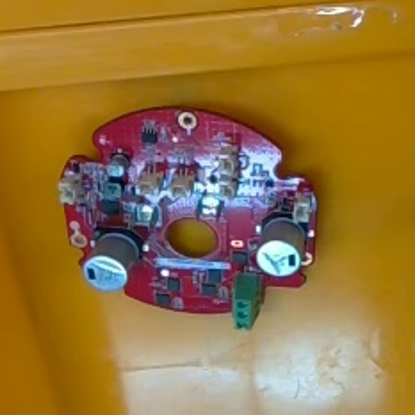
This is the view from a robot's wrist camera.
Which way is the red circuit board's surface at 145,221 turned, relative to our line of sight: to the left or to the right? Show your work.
Normal (right, down, forward): [-0.22, 0.53, -0.82]
Result: left
